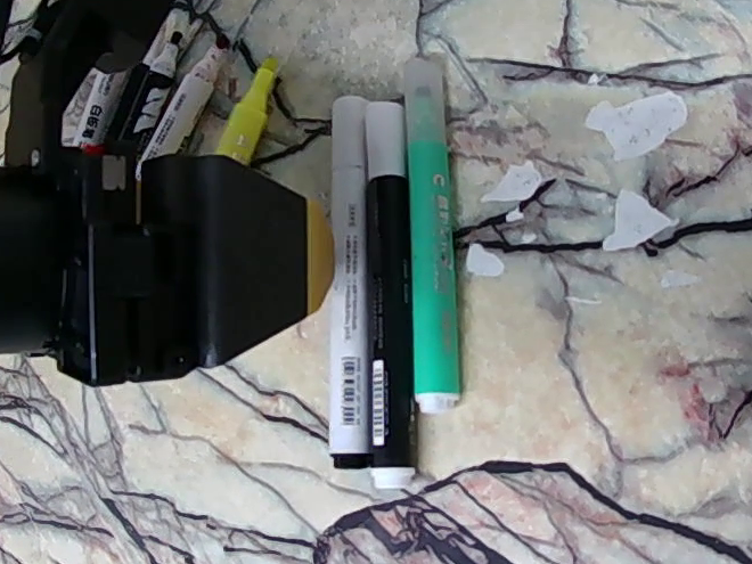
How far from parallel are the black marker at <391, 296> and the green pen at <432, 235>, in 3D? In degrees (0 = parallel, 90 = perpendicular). 1 degree
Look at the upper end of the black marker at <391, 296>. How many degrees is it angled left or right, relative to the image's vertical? 2 degrees left
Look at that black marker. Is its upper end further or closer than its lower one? Further
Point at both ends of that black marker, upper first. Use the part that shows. <384, 102> and <396, 489>
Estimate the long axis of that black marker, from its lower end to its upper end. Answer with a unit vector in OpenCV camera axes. x=-0.03, y=-0.97, z=0.26
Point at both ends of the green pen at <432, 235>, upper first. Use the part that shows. <423, 58> and <439, 412>
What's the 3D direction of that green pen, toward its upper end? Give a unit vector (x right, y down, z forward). x=-0.02, y=-0.96, z=0.27
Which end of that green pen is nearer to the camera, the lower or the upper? The lower end
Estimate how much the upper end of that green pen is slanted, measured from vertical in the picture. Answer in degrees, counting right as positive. -3
